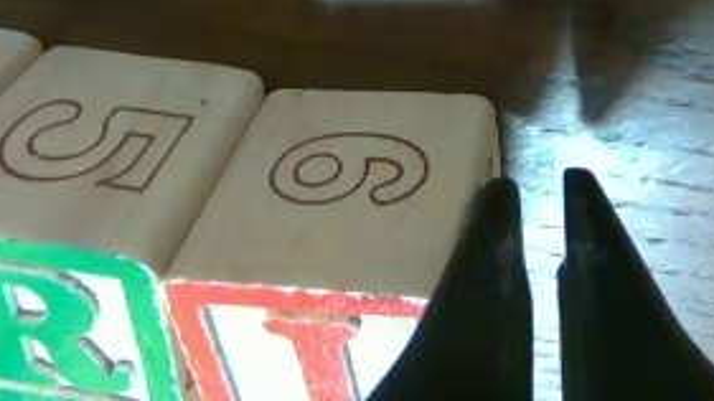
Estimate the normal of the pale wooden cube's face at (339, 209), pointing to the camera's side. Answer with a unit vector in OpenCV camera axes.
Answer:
(-0.10, -0.65, -0.75)
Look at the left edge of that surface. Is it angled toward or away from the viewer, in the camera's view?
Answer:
Away.
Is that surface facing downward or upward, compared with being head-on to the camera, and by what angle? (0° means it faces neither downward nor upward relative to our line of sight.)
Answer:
Up by 41°.
